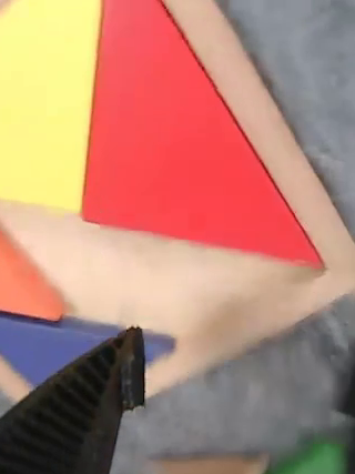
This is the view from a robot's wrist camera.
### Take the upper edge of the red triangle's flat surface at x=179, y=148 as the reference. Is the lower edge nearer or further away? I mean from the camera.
Further away.

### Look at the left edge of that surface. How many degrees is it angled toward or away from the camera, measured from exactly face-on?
3 degrees away from the camera.

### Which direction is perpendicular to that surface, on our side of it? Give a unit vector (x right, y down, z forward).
[-0.05, 0.38, -0.92]

